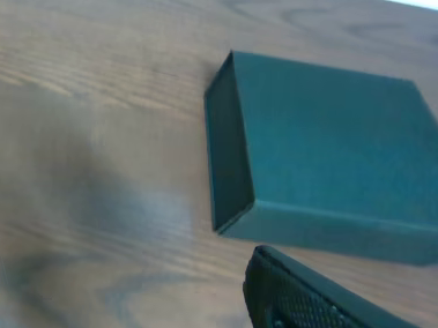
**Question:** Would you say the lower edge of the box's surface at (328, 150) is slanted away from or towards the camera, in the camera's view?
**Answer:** towards the camera

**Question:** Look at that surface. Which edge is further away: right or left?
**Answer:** the right edge

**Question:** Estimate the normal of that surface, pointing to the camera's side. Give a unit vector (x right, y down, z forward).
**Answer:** (0.38, -0.49, -0.78)

